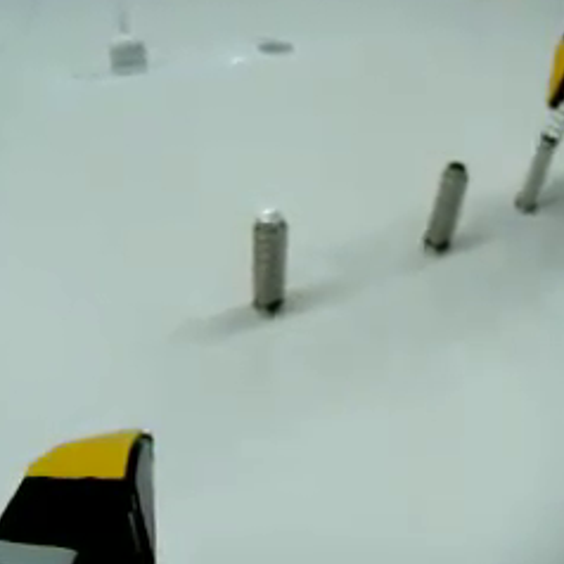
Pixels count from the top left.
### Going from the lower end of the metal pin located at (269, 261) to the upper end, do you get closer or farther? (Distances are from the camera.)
Closer.

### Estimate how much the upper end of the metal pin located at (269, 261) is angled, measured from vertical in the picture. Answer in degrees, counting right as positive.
1

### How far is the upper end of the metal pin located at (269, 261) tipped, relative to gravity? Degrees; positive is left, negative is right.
-1

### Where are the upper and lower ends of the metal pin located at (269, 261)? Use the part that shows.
(271, 209) and (268, 314)

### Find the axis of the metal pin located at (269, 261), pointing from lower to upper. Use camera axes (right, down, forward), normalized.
[0.03, -0.71, -0.70]

